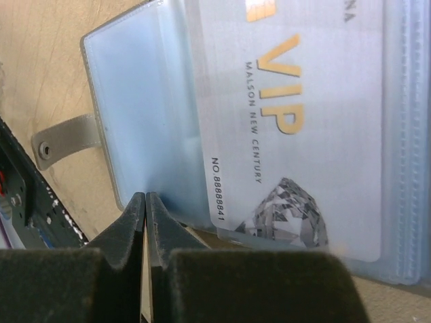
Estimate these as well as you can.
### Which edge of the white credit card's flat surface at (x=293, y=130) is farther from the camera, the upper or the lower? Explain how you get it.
Normal (right, down, forward): (-0.57, 0.23, -0.79)
Result: Lower.

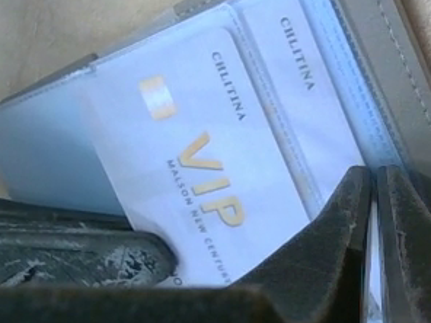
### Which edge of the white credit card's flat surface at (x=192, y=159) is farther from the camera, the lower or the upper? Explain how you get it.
Normal (right, down, forward): (-0.54, 0.30, -0.78)
Result: Lower.

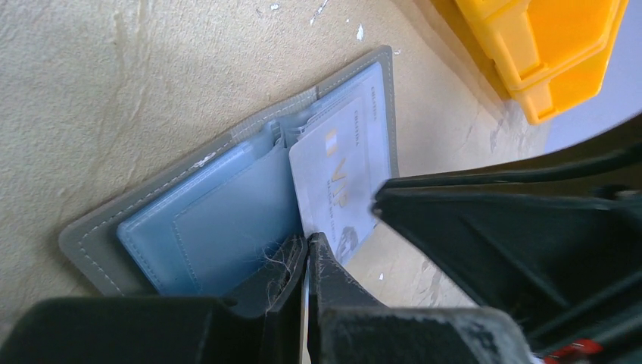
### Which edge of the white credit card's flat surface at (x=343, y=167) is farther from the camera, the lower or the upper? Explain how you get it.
Normal (right, down, forward): (0.79, 0.18, -0.59)
Result: Lower.

